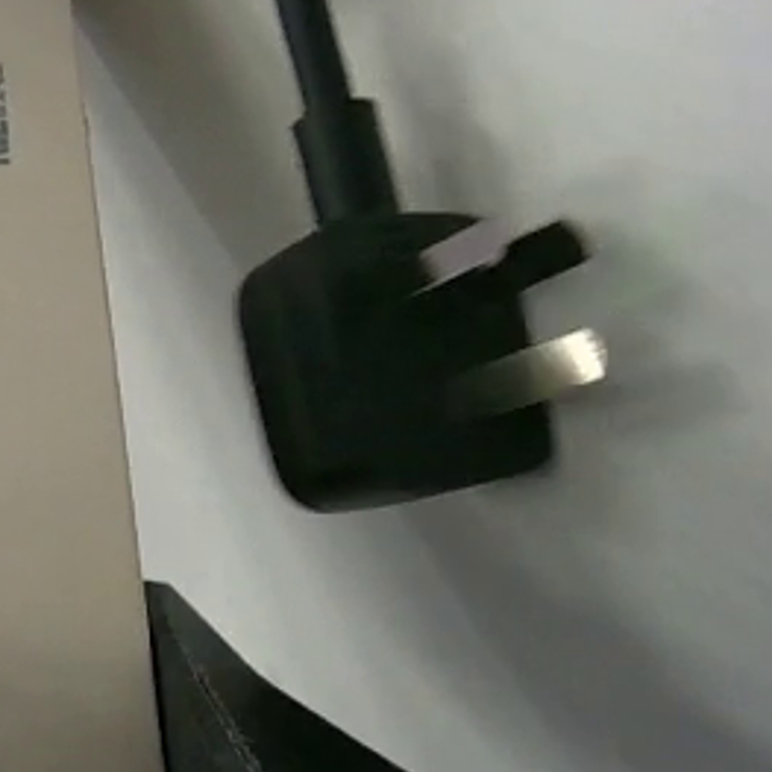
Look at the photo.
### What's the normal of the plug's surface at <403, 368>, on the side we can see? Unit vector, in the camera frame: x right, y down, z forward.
(0.40, -0.08, -0.91)

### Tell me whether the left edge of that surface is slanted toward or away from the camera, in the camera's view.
toward

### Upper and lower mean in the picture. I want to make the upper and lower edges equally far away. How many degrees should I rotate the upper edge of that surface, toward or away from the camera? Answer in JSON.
{"turn": "toward", "degrees": 6}

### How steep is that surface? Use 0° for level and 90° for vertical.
75°

